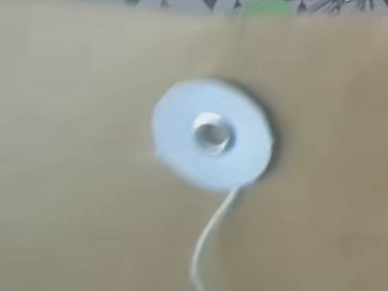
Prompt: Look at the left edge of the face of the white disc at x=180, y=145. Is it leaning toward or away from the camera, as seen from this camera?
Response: away from the camera

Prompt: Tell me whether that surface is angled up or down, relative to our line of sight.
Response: down

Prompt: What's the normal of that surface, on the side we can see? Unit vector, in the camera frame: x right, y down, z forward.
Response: [-0.54, 0.44, -0.72]

